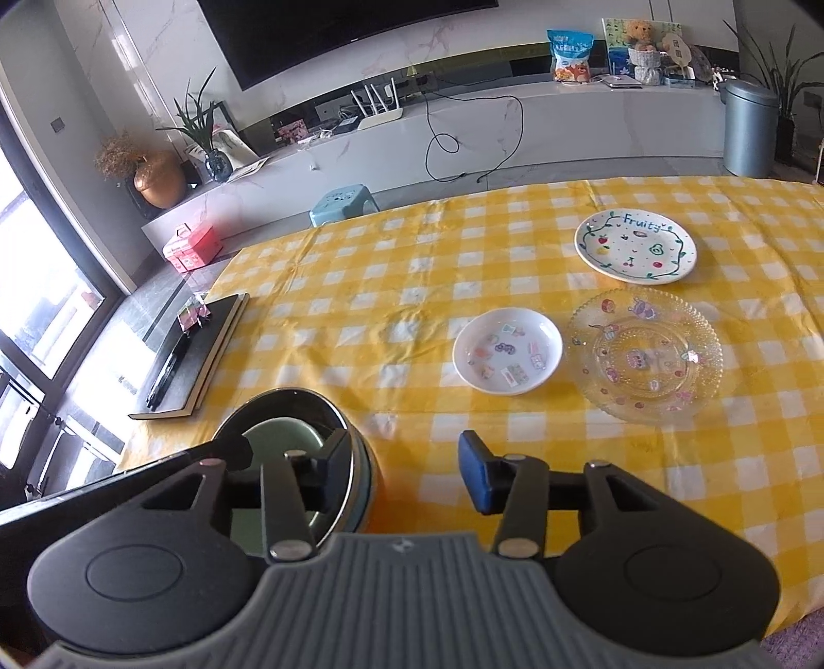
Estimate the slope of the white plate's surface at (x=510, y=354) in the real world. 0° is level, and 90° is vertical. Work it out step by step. Normal (right, down, forward): [-0.29, -0.66, -0.70]
Up: [-0.29, -0.66, -0.69]
Result: 1°
